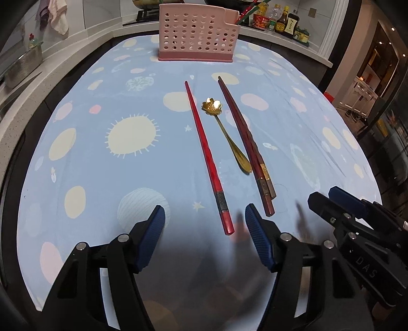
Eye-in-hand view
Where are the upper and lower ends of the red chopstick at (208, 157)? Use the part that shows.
(185, 81) and (230, 234)
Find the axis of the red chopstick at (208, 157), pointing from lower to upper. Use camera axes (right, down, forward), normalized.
[-0.22, -0.84, 0.49]
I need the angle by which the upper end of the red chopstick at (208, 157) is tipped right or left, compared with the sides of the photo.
left by 16°
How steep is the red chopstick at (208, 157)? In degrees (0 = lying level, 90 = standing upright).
1°
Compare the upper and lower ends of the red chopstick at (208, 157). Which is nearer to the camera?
the lower end
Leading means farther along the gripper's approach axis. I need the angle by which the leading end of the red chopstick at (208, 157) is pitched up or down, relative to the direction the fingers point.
up by 44°
